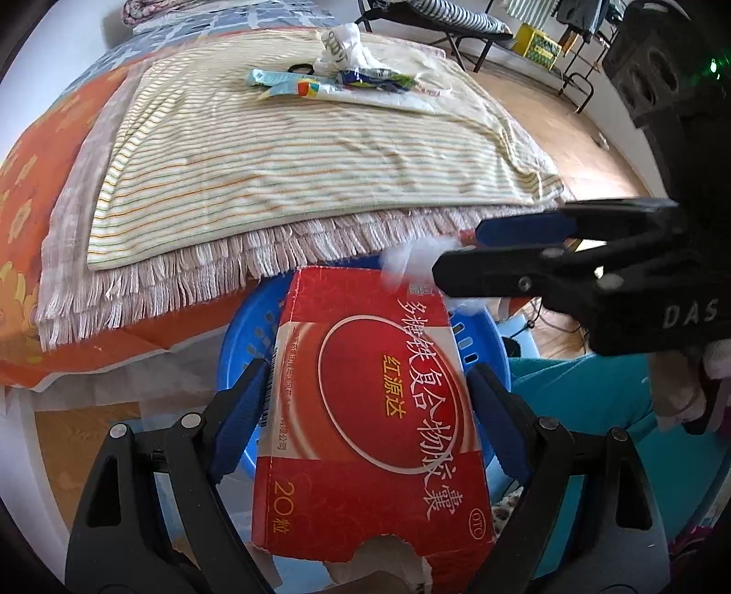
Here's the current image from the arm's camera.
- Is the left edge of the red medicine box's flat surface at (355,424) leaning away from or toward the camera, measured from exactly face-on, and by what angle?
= Toward by 3°
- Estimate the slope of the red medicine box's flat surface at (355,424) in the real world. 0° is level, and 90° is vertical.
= 23°
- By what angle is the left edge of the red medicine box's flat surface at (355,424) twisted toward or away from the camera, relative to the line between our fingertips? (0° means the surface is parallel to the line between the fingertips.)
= Toward by 4°
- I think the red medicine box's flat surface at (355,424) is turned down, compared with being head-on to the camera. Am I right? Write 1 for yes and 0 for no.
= 0
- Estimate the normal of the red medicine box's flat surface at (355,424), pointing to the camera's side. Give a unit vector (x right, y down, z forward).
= (0.08, -0.68, -0.73)
